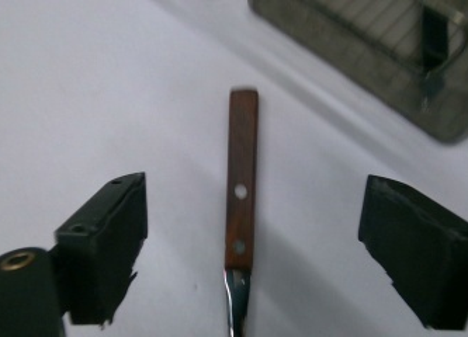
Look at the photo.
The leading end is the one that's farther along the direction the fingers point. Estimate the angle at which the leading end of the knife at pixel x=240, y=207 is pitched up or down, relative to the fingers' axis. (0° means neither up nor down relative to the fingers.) Up by 55 degrees
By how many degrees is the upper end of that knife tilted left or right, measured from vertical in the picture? Right by 1 degree
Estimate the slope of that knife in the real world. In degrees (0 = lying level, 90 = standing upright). 1 degree
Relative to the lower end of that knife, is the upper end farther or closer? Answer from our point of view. Farther
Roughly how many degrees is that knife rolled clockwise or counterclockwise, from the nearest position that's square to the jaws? Clockwise by 3 degrees
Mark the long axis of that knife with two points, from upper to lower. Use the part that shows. x=243, y=89 and x=237, y=336
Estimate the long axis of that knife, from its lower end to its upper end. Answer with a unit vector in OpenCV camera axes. (0.03, -0.95, 0.30)
